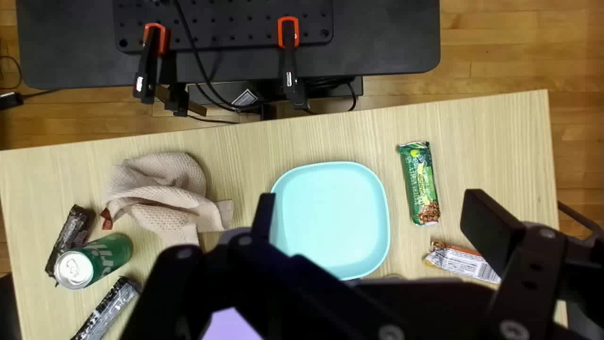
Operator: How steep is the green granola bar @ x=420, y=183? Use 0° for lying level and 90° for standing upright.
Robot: 0 degrees
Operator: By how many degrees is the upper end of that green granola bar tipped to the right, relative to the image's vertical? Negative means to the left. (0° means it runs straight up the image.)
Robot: -10
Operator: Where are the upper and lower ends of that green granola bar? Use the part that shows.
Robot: x=413, y=142 and x=427, y=225
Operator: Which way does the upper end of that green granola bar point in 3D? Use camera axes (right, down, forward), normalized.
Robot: x=-0.18, y=-0.98, z=-0.05
